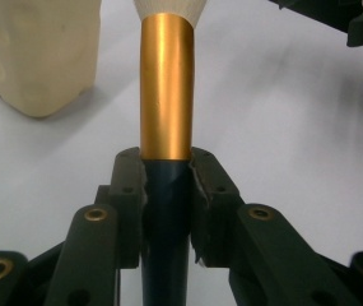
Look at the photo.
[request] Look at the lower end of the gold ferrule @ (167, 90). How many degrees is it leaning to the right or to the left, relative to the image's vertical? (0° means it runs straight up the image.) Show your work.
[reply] Ends: lower (167, 159); upper (167, 13)
Result: 0°
